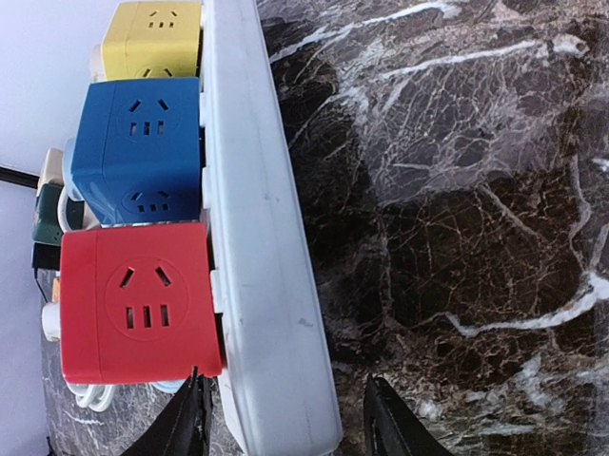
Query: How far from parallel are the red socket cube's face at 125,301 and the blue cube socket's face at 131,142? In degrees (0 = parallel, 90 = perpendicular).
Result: 4°
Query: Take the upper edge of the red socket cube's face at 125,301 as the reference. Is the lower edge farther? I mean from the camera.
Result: No
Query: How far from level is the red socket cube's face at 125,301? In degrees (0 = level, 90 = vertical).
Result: 56°
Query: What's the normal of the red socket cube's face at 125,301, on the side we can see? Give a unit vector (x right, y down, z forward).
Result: [0.31, -0.39, -0.87]
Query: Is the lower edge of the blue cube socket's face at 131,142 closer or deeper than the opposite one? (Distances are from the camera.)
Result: Closer
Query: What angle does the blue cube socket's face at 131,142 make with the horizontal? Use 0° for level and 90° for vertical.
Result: 55°
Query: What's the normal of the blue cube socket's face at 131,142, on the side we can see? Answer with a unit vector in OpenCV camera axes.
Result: [0.31, -0.32, -0.89]
